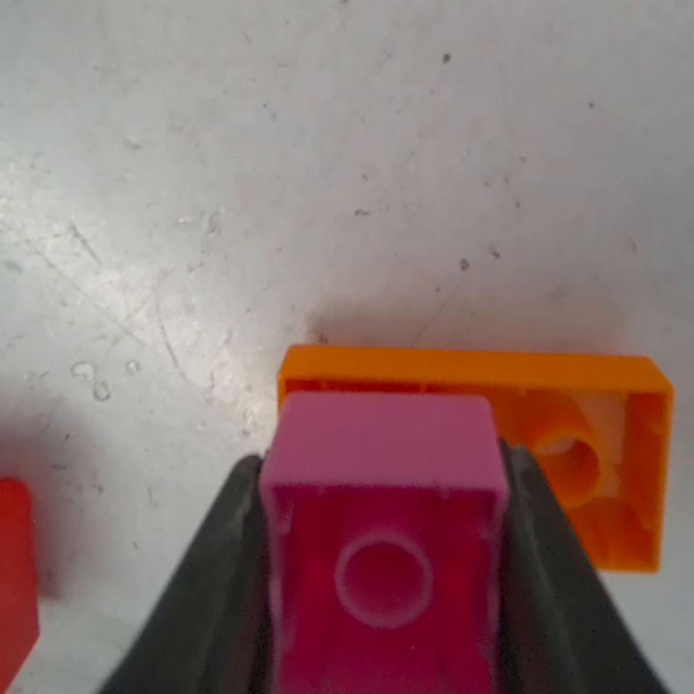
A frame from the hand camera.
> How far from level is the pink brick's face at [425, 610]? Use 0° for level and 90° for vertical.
7°
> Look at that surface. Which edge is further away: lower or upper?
lower
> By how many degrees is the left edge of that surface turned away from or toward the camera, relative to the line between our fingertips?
1° toward
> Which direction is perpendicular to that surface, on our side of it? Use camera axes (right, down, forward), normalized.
[-0.04, 0.33, -0.94]
